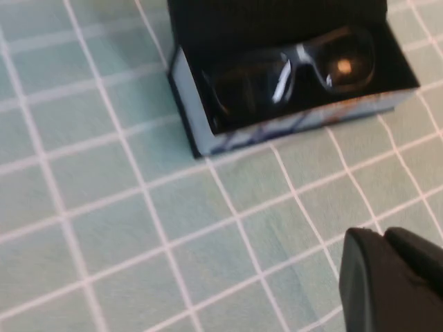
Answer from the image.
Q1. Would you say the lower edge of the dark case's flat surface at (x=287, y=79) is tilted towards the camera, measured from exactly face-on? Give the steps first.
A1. Normal (right, down, forward): x=0.26, y=-0.30, z=-0.92
Result: yes

